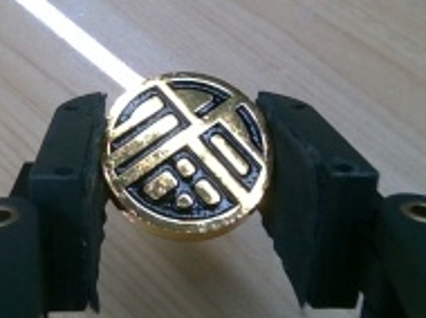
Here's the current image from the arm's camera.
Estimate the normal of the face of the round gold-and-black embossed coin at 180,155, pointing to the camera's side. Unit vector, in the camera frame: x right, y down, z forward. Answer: [0.04, -0.33, -0.94]
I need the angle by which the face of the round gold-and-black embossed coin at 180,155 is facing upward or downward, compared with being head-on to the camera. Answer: 19° upward
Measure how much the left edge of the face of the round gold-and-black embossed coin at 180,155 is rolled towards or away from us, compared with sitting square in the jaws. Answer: 6° away from us
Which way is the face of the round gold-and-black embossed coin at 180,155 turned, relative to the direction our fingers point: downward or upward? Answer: upward
